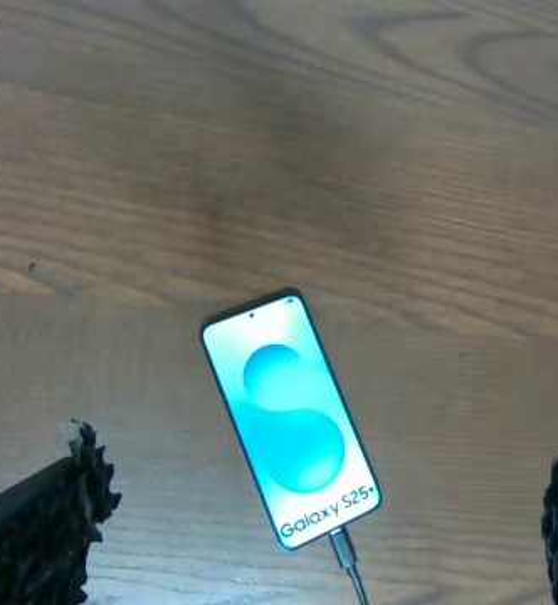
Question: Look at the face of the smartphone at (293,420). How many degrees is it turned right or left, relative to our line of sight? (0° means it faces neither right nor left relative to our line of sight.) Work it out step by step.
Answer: Normal (right, down, forward): (0.11, -0.18, -0.98)
Result: 8 degrees right.

